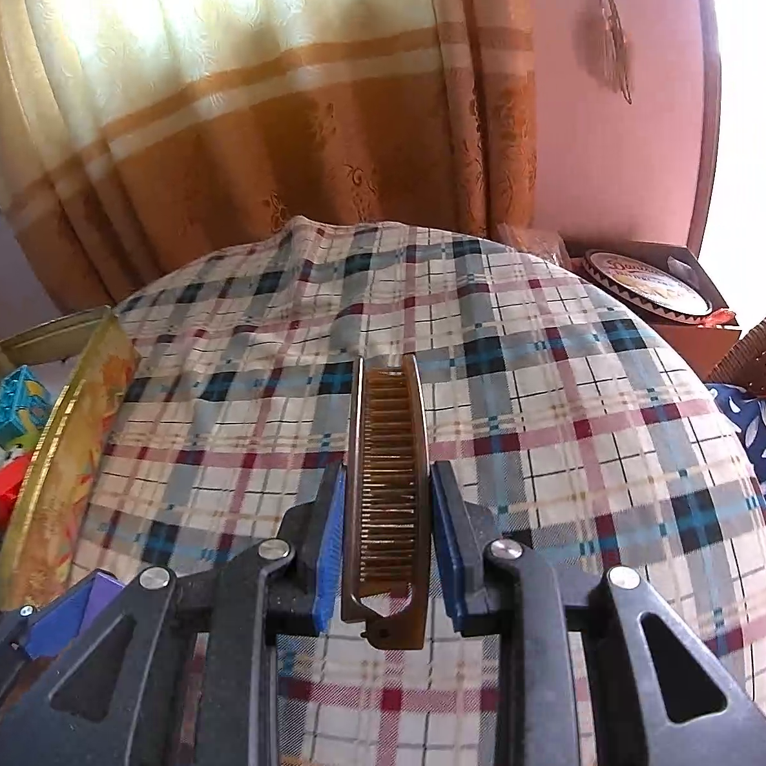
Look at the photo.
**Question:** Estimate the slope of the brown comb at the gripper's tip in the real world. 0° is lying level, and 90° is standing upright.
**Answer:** 8°.

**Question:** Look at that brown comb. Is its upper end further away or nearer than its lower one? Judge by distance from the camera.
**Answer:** Further away.

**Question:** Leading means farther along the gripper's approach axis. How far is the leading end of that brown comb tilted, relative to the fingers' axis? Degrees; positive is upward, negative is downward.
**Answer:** 41

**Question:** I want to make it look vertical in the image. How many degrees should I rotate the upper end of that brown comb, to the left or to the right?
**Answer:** Turn it 1° to the left.

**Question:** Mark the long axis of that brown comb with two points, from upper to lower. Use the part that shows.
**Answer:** (388, 354) and (385, 650)

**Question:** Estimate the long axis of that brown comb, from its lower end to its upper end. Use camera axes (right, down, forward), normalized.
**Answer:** x=0.02, y=-0.84, z=0.53

